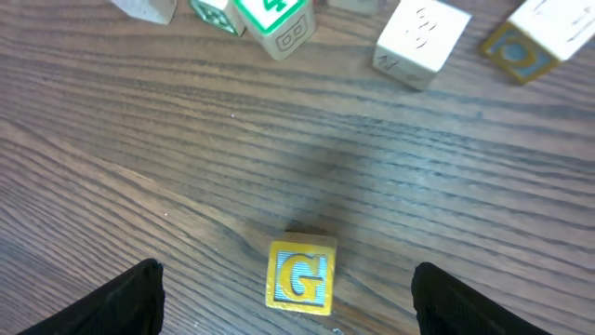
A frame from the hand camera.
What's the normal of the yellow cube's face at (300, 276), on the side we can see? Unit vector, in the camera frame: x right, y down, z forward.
[-0.14, -0.09, -0.99]
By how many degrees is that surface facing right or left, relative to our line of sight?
8 degrees left
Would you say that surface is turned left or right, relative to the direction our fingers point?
left
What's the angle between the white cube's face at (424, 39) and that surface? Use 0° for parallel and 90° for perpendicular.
4 degrees
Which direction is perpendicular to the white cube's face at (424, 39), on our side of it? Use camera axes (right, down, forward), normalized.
[-0.19, -0.03, -0.98]
